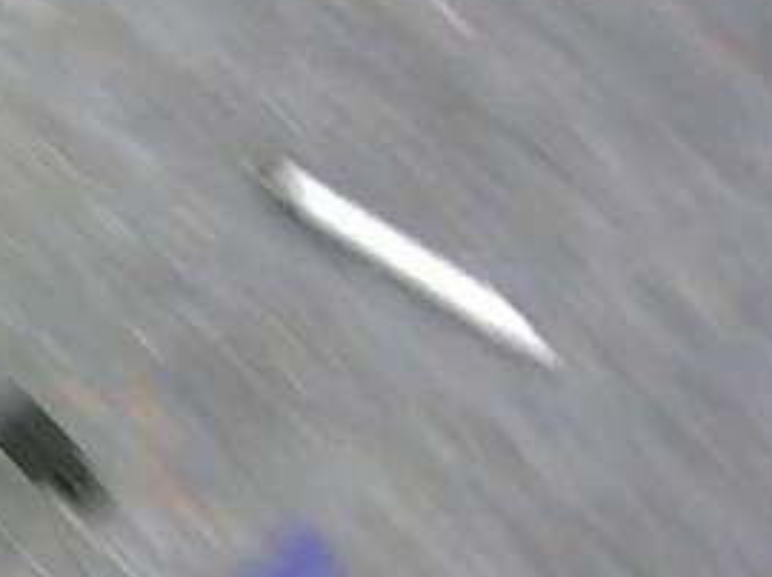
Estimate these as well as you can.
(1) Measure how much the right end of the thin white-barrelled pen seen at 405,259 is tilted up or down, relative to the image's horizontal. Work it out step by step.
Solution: Ends: right 565,361; left 262,168
Result: 32 deg down
